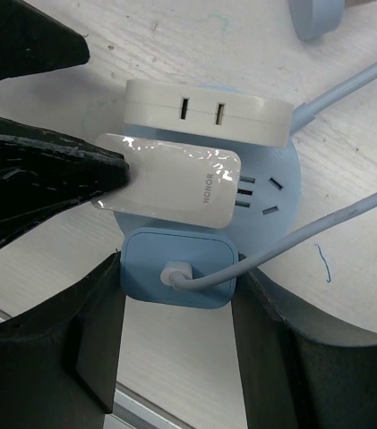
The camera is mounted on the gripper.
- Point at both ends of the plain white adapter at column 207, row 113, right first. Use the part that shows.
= column 291, row 128 and column 125, row 99
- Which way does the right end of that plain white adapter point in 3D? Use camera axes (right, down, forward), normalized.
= x=0.97, y=0.21, z=-0.12
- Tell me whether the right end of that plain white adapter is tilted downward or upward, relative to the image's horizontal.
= downward
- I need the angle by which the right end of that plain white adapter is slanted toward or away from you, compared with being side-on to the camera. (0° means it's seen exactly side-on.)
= 7 degrees toward me
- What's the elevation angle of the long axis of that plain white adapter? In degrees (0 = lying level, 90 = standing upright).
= 0 degrees
